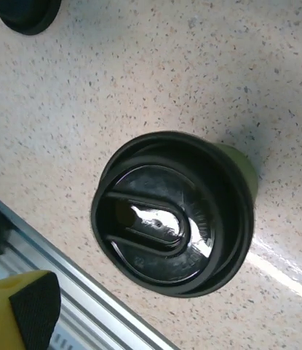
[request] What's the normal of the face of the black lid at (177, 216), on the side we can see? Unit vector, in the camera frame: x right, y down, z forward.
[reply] [-0.50, 0.18, -0.85]
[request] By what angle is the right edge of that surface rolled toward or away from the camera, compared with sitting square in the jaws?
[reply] toward the camera by 21 deg
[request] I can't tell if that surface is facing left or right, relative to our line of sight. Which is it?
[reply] left
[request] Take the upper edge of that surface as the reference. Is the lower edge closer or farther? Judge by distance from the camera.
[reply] farther
